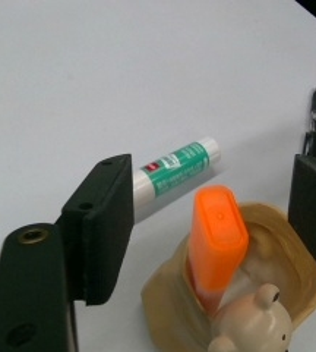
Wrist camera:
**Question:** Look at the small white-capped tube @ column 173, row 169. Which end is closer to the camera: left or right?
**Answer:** Left.

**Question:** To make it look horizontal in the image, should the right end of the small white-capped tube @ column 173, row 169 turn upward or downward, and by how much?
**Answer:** Turn it 30 degrees down.

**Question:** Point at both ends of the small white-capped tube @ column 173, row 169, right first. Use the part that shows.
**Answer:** column 217, row 144 and column 128, row 196

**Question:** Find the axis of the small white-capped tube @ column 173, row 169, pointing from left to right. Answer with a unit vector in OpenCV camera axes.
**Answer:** (0.77, -0.45, 0.45)

